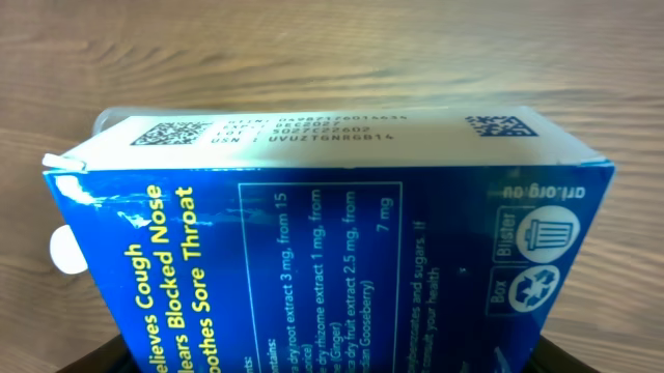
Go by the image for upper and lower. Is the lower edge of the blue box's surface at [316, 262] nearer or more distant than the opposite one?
more distant

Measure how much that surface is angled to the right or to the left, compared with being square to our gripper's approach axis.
2 degrees to the left

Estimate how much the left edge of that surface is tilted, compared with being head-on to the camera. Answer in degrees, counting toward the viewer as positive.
-5

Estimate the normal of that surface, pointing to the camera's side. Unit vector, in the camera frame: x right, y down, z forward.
(-0.03, 0.36, -0.93)

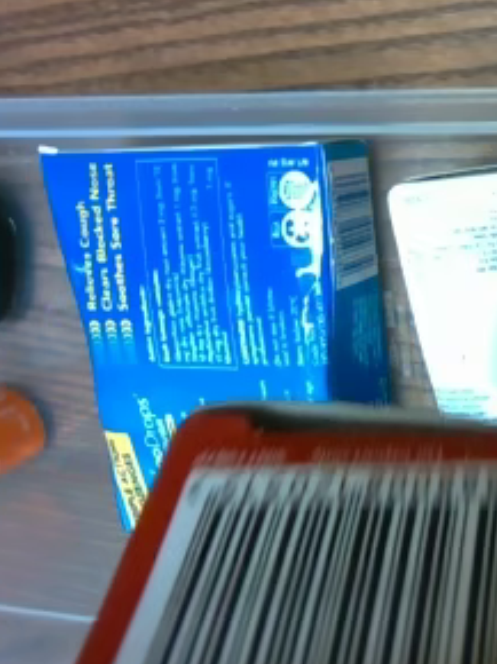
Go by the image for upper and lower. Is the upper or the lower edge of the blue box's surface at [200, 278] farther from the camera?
the lower edge

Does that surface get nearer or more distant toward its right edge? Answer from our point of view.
nearer

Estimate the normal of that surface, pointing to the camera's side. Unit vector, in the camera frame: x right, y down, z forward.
(-0.56, 0.18, -0.81)

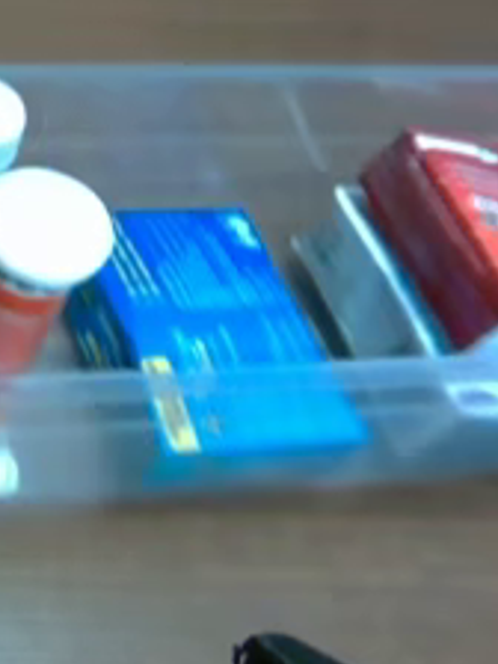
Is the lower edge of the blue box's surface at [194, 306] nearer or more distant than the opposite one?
nearer

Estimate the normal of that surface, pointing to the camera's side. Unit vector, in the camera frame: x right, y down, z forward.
(0.43, -0.62, -0.65)

